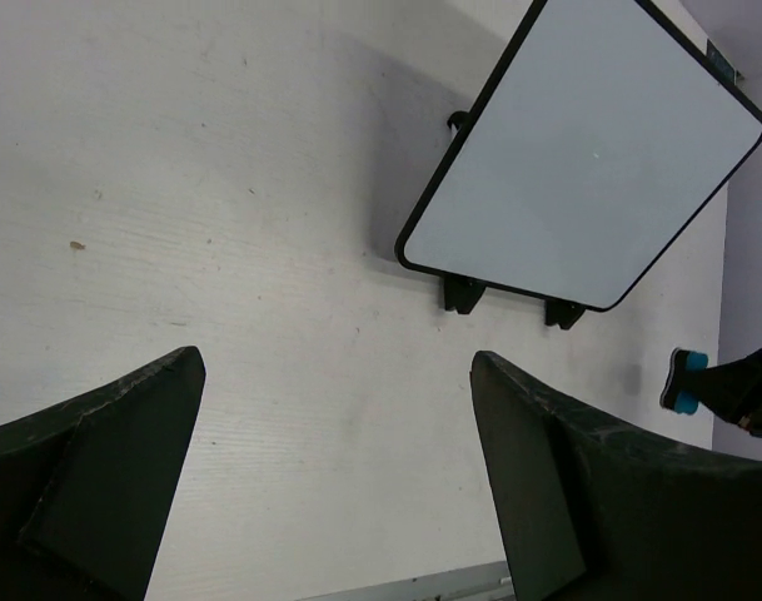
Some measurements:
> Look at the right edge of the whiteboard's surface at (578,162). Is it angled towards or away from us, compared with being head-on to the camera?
Away from us.
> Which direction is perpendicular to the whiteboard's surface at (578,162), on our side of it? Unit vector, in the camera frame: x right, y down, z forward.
x=0.41, y=0.61, z=-0.67
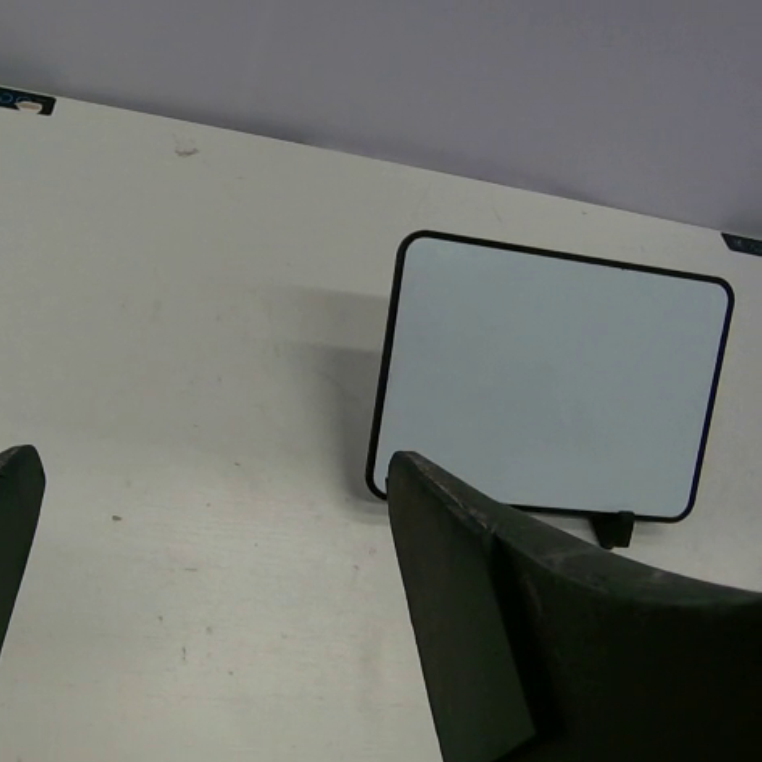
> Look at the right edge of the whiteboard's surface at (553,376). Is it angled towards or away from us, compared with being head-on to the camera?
Away from us.
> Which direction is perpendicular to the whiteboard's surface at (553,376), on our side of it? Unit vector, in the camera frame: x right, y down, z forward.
x=0.36, y=0.10, z=-0.93
